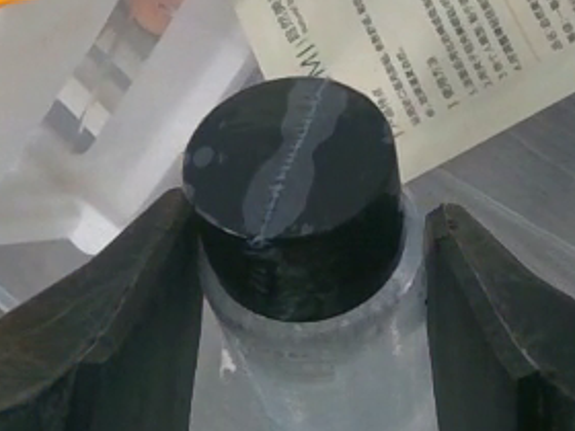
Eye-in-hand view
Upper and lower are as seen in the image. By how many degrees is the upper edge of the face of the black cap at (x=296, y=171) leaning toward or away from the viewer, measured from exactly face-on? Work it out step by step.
Normal (right, down, forward): (-0.15, -0.50, -0.85)
Result: 33 degrees away from the viewer

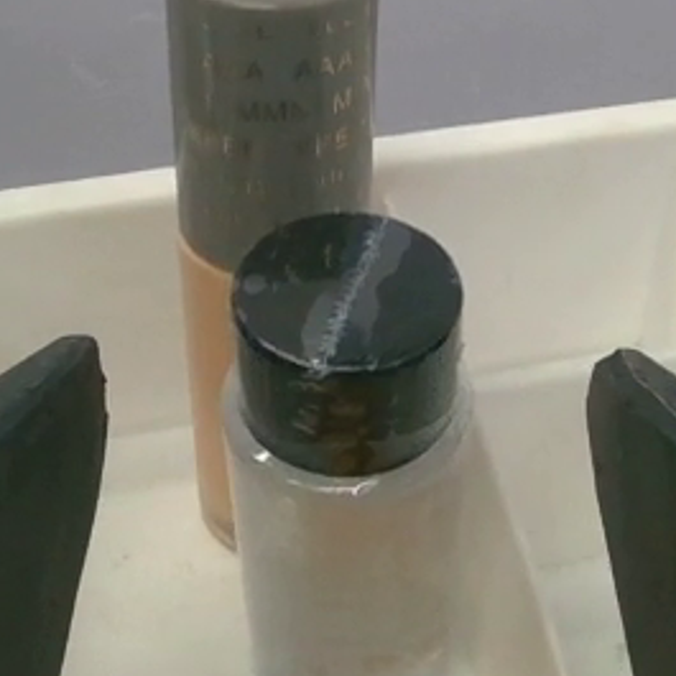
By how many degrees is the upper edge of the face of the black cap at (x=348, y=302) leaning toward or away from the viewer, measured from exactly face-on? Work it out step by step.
Normal (right, down, forward): (-0.07, -0.67, -0.73)
Result: 44 degrees away from the viewer

